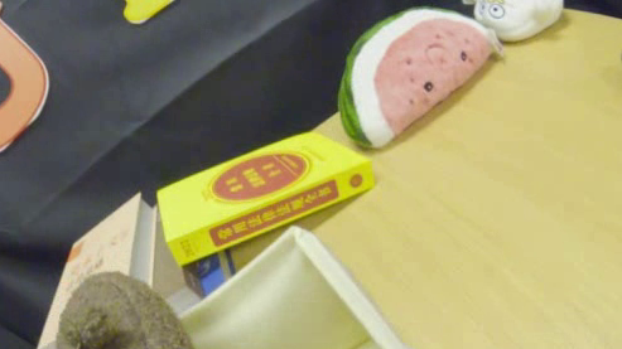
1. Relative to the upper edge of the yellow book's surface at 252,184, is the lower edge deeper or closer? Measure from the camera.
closer
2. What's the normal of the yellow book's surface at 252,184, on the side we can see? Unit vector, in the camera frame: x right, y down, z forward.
x=-0.24, y=-0.85, z=-0.46
